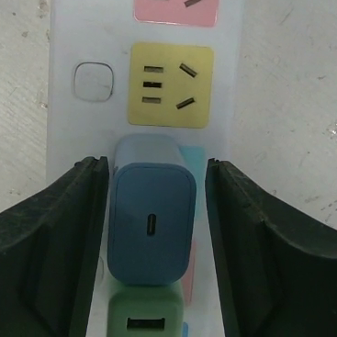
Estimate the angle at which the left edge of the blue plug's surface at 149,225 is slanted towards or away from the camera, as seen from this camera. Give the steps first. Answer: Normal (right, down, forward): x=0.07, y=0.24, z=-0.97
Result: Towards by 2 degrees
